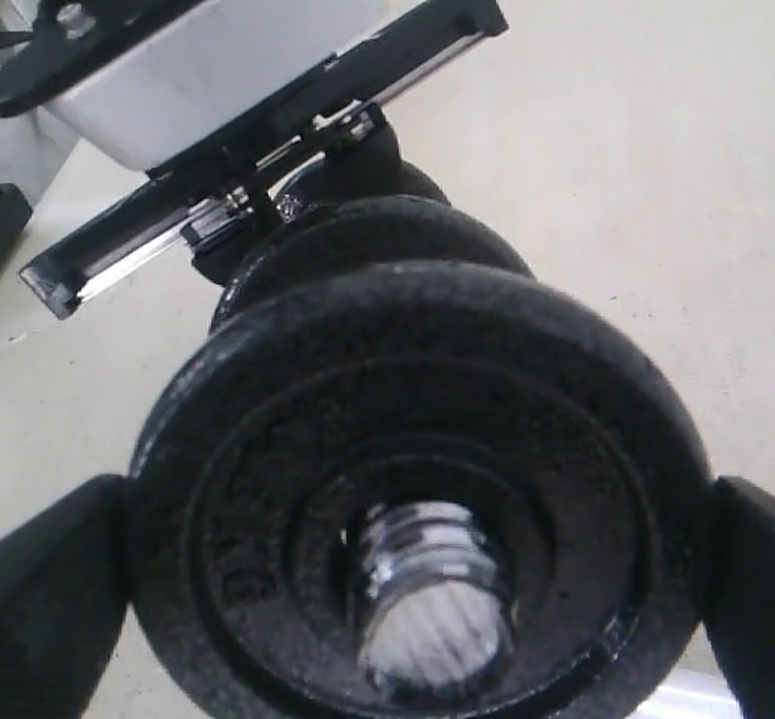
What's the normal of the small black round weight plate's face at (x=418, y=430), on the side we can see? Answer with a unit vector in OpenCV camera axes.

x=0.01, y=0.31, z=-0.95

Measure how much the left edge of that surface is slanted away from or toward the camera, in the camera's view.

Toward by 3°.

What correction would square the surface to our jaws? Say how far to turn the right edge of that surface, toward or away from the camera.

Turn it toward the camera by 2°.

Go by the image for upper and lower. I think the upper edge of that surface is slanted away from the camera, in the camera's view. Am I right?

No.

